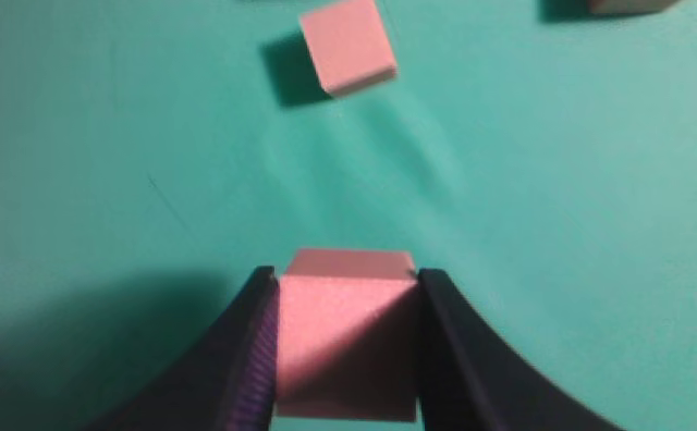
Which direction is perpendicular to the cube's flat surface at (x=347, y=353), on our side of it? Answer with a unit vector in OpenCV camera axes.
x=-0.03, y=0.10, z=-0.99

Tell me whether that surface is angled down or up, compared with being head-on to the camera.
Down.

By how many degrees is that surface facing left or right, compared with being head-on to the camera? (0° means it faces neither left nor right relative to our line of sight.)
Left by 2°.

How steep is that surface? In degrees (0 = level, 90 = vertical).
5°.

